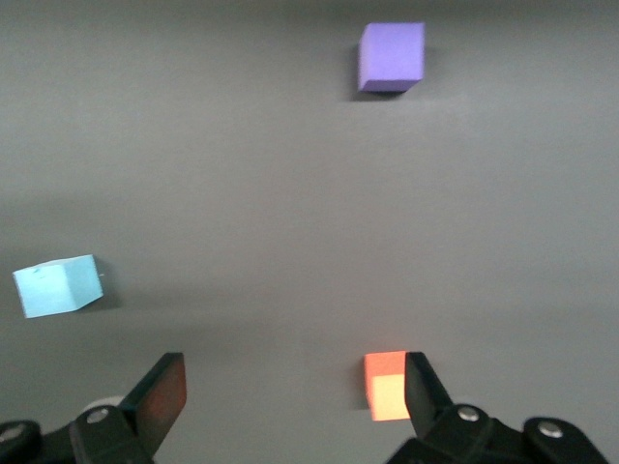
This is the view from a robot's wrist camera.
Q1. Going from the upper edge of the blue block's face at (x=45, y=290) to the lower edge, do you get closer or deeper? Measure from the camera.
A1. Deeper.

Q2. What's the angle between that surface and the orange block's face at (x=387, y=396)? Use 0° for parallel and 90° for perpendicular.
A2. 2 degrees.

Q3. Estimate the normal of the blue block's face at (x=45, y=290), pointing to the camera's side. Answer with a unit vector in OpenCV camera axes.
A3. x=0.02, y=0.13, z=-0.99

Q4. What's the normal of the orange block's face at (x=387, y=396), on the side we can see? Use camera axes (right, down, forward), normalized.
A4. x=-0.01, y=0.13, z=-0.99

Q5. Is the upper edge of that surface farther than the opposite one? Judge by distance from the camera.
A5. No.

